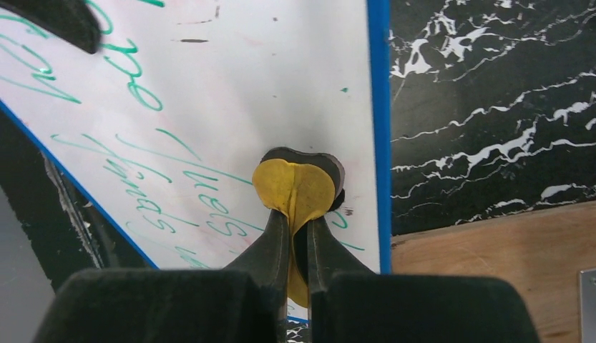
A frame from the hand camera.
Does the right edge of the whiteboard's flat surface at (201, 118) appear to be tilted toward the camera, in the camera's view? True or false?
True.
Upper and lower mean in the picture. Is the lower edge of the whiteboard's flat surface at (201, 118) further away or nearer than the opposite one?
Further away.
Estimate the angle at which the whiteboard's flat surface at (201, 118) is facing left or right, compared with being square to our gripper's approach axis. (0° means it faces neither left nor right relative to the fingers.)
17 deg left.
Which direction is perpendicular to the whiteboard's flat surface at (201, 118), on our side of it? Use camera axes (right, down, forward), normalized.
x=-0.30, y=0.68, z=-0.68
